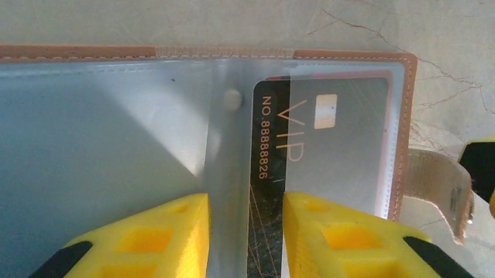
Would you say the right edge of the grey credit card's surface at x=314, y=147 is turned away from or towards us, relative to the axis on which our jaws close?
Away.
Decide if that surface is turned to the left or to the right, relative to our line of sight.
Right.
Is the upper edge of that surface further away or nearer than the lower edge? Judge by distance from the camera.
Nearer.
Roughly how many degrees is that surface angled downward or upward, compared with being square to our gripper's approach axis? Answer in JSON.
{"direction": "up", "degrees": 15}
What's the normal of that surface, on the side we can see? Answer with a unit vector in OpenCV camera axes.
[0.47, 0.30, -0.83]
